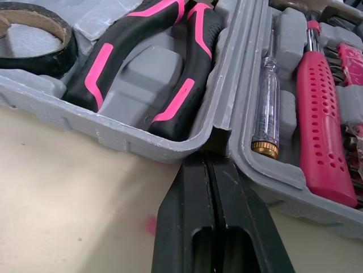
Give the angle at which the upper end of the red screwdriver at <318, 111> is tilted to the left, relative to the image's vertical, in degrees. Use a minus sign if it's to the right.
6
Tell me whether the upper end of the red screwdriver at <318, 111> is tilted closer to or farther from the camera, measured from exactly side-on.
Farther
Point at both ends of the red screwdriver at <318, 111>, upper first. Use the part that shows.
<307, 14> and <328, 205>
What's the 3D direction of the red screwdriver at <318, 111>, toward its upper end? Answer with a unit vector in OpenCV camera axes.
(0.28, -0.77, 0.57)
